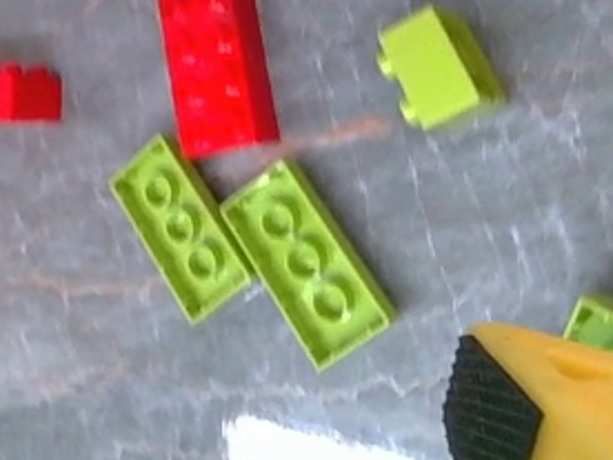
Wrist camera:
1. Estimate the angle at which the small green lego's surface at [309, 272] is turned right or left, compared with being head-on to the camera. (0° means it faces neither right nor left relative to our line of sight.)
Left by 27°
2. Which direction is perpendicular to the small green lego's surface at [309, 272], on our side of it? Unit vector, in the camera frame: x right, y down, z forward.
x=-0.46, y=0.11, z=-0.88
